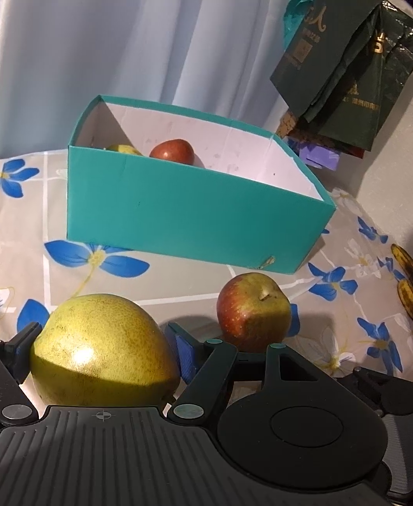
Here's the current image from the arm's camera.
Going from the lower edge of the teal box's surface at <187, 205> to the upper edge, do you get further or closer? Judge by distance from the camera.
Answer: closer
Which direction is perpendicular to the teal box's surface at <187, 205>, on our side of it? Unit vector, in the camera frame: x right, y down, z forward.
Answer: [0.13, 0.70, -0.70]
